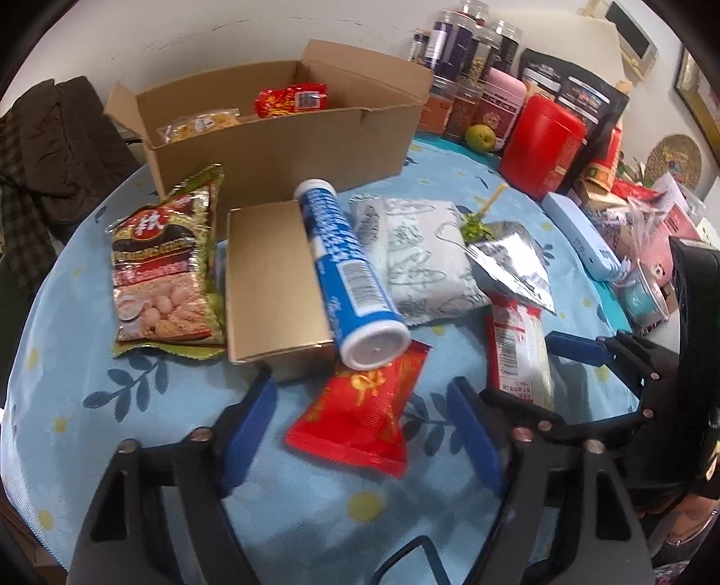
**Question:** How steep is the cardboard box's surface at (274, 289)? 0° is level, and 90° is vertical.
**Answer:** 3°

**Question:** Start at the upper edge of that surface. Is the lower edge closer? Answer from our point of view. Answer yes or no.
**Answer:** Yes

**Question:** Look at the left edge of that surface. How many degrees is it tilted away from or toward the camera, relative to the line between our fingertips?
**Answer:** 6° toward

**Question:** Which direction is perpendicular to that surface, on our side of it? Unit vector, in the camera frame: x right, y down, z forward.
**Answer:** [0.13, -0.58, -0.80]

